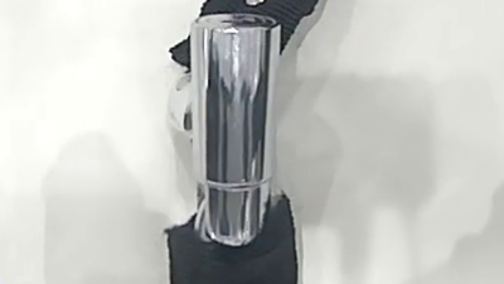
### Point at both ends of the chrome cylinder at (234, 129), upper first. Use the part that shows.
(239, 11) and (229, 245)

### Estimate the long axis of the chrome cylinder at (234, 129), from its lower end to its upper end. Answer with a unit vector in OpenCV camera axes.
x=0.05, y=-0.95, z=-0.30

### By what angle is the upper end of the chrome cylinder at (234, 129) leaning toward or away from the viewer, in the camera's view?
17 deg toward

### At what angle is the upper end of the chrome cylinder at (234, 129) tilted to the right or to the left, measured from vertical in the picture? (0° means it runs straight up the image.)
2 deg right

